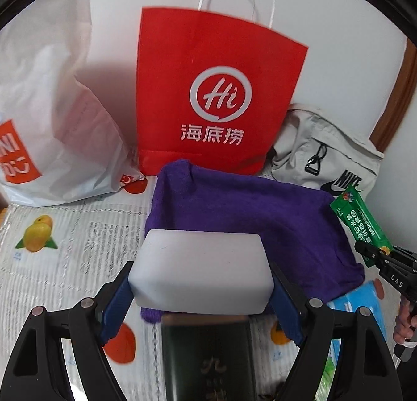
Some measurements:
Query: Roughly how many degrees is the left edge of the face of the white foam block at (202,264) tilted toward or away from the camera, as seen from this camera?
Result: 3° toward the camera
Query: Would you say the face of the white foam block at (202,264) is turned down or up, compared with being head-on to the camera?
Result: up
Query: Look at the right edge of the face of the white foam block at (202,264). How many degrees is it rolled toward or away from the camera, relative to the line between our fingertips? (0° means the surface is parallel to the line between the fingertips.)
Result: 1° away from the camera
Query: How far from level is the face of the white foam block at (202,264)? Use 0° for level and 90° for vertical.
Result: 20°
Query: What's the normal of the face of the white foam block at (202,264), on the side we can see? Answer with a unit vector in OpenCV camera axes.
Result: (0.05, -0.86, -0.51)
